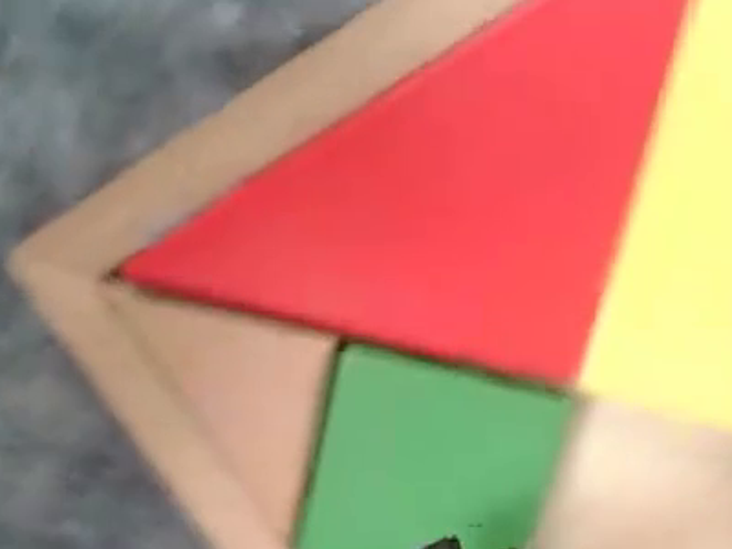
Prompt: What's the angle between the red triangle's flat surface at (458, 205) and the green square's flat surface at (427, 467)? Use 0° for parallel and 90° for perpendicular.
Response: 3°

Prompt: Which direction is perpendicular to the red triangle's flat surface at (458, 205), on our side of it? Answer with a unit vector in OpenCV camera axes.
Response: [-0.16, 0.04, -0.99]

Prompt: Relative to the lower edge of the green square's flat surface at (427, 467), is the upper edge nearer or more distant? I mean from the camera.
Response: nearer

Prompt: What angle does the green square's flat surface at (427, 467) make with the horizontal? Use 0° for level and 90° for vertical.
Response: 1°

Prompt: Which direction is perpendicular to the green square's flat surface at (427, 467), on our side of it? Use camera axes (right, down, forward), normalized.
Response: [-0.15, 0.09, -0.99]

